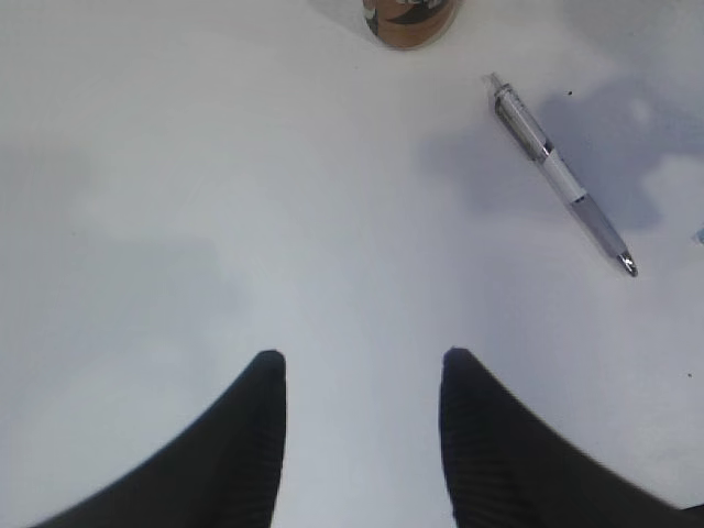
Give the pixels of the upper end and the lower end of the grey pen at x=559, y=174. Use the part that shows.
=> x=486, y=78 and x=636, y=275
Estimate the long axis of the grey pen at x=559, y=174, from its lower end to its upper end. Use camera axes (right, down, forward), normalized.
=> x=-0.55, y=-0.83, z=0.12
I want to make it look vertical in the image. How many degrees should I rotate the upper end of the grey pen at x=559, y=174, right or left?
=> turn it right by 37 degrees
